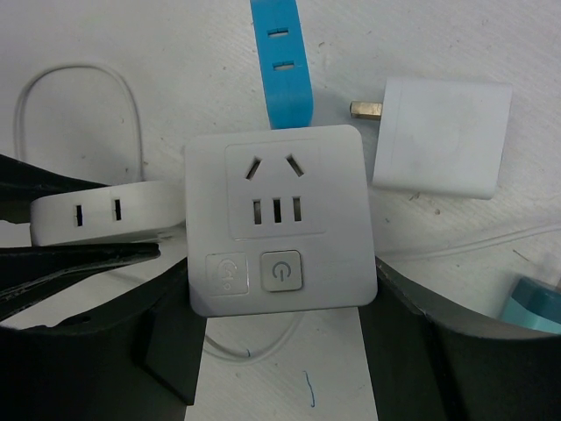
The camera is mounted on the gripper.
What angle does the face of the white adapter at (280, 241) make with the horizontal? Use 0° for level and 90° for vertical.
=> 16 degrees
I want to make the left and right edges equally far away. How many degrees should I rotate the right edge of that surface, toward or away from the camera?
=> turn it 1 degree away from the camera
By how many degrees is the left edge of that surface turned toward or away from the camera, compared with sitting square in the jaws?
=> 0 degrees
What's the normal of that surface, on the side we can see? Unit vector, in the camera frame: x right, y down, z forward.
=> (-0.03, -0.11, -0.99)
